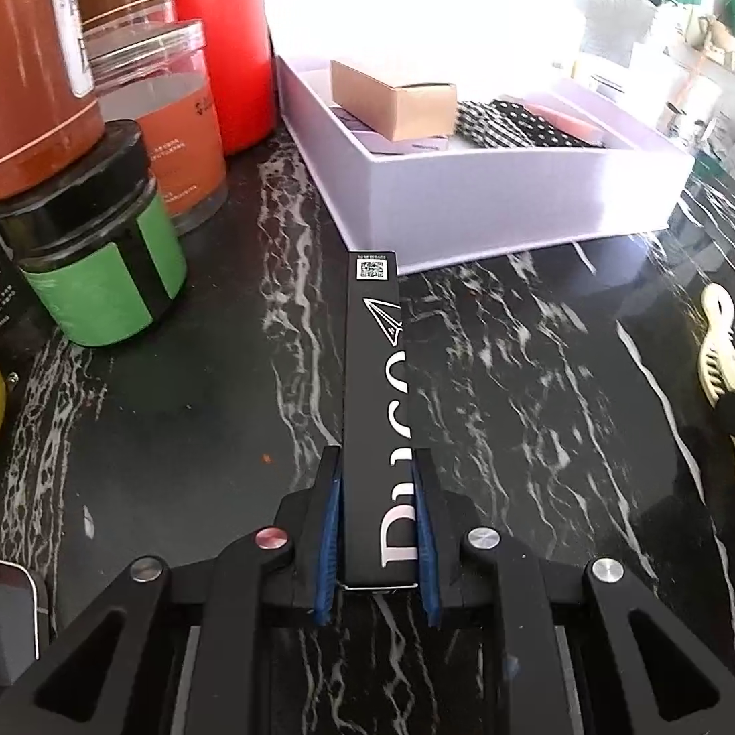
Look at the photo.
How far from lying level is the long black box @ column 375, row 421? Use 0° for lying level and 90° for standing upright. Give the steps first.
Ends: upper column 372, row 252; lower column 378, row 589
Axis, lower to upper (right, down, forward): (0.00, -0.84, 0.55)
Up: (0.01, -0.56, -0.83)
Result: 1 deg

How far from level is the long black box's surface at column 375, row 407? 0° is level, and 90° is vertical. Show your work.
Normal (right, down, forward): (-0.01, -0.56, -0.83)
Up: (0.01, -0.56, -0.83)
Result: 1 deg

